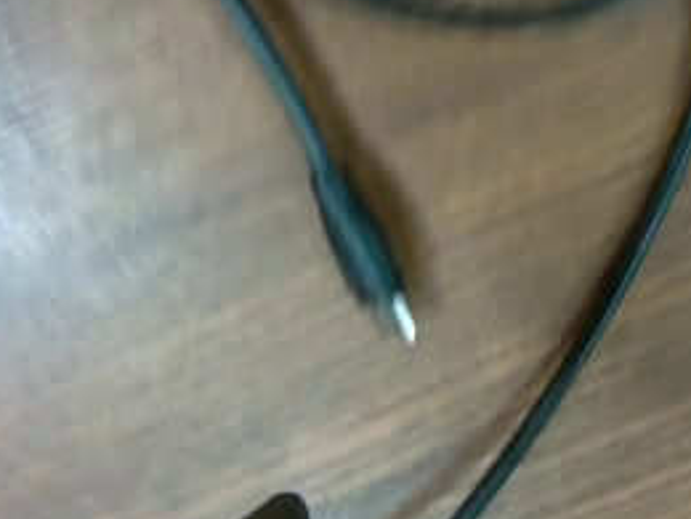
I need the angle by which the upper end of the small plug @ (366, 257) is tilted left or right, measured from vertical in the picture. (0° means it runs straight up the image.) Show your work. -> Ends: upper (322, 168); lower (409, 345)
Result: 26° left.
